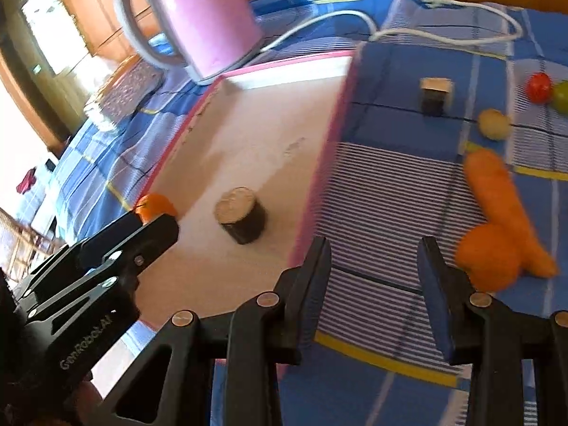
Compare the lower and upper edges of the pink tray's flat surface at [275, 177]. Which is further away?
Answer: upper
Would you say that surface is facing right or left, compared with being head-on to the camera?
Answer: left
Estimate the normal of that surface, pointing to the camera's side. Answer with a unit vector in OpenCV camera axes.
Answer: x=-0.41, y=-0.49, z=-0.77
